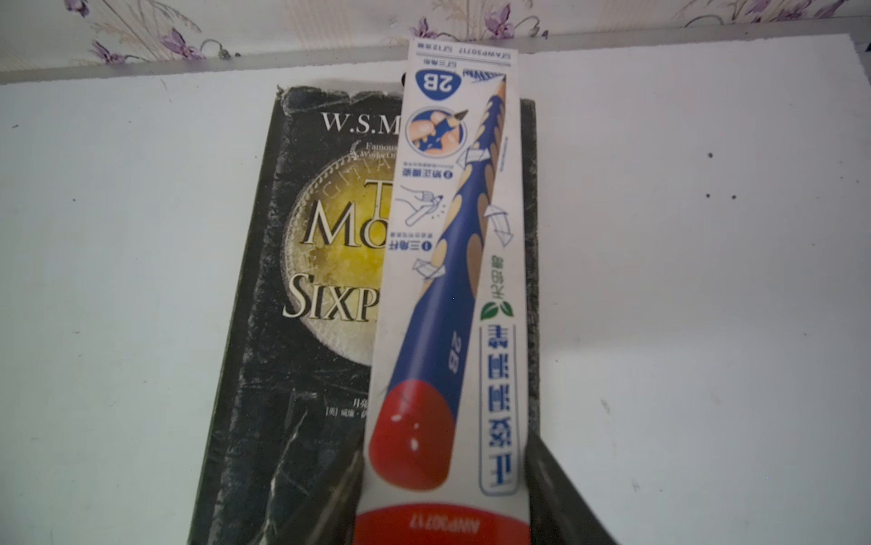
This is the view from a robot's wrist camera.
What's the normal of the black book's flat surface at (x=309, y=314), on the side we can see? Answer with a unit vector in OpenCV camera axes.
[-0.04, -0.22, -0.98]

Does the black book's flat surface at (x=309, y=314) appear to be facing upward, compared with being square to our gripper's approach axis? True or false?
True

